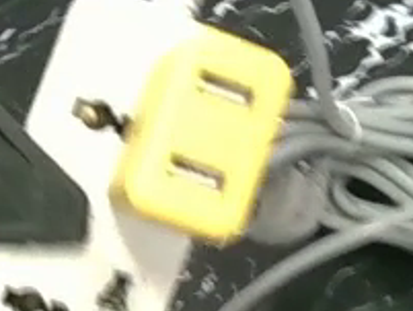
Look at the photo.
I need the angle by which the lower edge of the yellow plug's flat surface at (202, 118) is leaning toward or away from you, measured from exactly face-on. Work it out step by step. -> Normal (right, down, forward): [0.14, -0.02, -0.99]
Result: 4° toward
